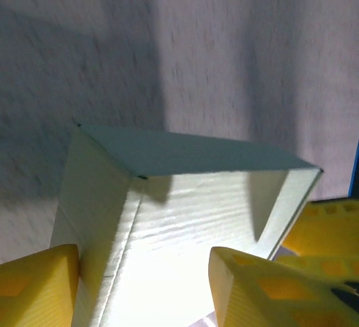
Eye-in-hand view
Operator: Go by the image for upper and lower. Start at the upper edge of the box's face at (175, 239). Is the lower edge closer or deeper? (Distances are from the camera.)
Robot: Deeper.
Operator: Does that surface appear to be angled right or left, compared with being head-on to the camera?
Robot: Right.
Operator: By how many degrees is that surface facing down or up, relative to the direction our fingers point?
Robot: Down by 4 deg.
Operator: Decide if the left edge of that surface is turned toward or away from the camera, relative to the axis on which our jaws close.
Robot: Toward.
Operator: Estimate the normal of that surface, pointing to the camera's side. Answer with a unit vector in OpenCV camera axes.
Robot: (0.67, 0.42, -0.61)
